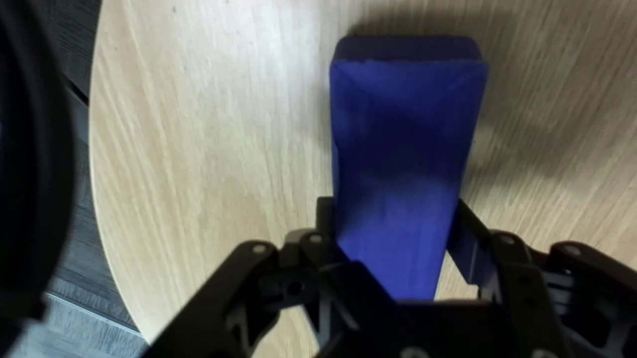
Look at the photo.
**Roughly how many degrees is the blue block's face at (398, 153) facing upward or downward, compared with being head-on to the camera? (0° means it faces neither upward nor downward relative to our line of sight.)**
downward by 26°

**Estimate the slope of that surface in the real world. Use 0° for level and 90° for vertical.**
5°

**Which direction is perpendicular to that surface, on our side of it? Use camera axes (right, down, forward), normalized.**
(-0.12, 0.50, -0.86)

